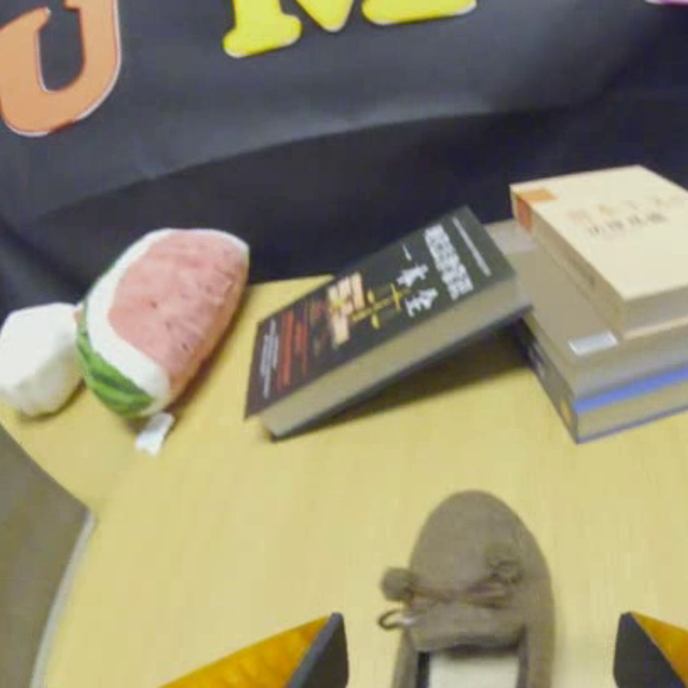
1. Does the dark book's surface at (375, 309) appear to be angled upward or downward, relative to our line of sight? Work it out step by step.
Normal (right, down, forward): x=-0.57, y=-0.64, z=-0.51
Result: Up.
